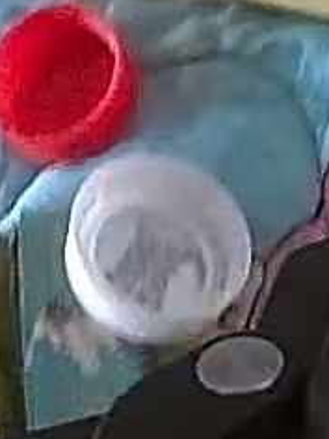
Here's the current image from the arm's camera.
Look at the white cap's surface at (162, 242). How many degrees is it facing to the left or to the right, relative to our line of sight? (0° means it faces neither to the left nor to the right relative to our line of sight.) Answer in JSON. {"direction": "right", "degrees": 10}
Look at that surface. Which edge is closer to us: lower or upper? lower
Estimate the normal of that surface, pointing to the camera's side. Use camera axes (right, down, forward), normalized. (0.16, -0.45, -0.88)
